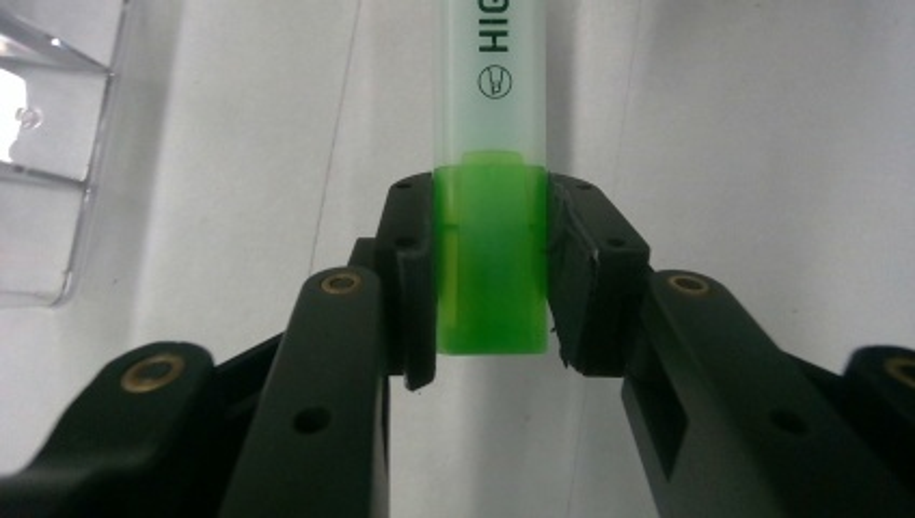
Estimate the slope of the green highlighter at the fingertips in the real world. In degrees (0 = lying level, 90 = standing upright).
4°

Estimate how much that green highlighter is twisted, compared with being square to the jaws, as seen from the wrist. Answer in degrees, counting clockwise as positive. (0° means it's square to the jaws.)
2

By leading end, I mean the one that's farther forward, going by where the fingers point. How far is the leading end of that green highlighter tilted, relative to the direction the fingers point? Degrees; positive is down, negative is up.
-73

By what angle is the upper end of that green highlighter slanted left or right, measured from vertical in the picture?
2° right

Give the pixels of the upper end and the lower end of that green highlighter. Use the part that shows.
column 497, row 0 and column 486, row 354

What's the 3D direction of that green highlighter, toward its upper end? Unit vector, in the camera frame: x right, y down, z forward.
x=0.03, y=-1.00, z=-0.02

